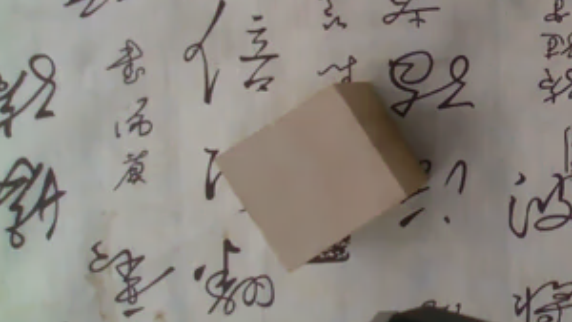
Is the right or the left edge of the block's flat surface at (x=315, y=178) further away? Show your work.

Normal (right, down, forward): [-0.25, 0.13, -0.96]
Result: left

